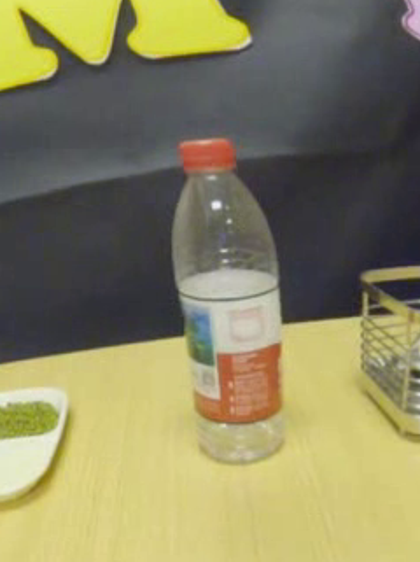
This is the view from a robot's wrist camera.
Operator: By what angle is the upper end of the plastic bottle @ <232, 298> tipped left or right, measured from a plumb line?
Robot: right by 3°
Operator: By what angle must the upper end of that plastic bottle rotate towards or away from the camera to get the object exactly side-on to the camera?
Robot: turn it away from the camera by 13°
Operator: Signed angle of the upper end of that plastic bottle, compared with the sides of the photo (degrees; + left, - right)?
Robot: 6
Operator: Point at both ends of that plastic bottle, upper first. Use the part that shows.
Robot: <209, 139> and <240, 461>
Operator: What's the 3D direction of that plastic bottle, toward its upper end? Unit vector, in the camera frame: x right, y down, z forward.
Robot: (-0.08, -0.98, -0.16)
